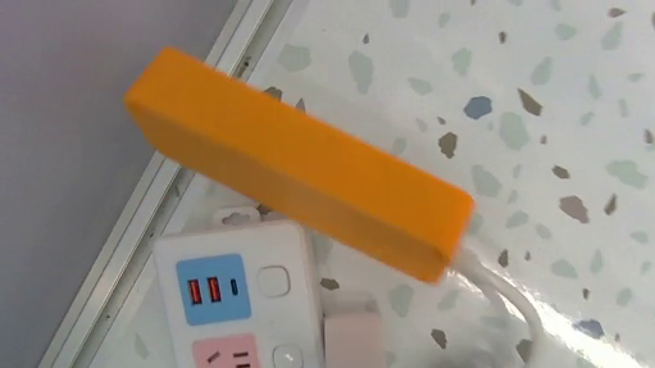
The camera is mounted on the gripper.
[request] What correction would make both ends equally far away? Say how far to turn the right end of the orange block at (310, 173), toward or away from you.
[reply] Turn it 19° away from me
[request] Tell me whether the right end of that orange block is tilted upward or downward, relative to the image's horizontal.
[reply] Downward
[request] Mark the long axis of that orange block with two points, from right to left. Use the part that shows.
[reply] (458, 246) and (130, 84)
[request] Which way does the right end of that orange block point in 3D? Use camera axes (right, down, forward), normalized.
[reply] x=0.87, y=0.41, z=-0.25
